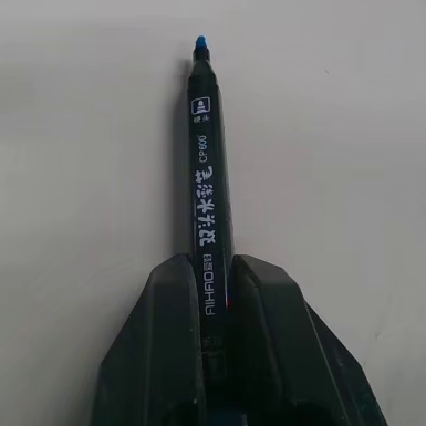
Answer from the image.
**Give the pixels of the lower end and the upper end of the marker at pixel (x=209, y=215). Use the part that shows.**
(x=217, y=389) and (x=201, y=35)

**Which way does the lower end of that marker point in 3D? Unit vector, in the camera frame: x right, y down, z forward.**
[0.05, 0.90, -0.44]

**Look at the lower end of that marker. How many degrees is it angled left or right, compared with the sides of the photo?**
Right by 3 degrees.

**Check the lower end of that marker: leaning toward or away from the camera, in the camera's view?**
Toward the camera.

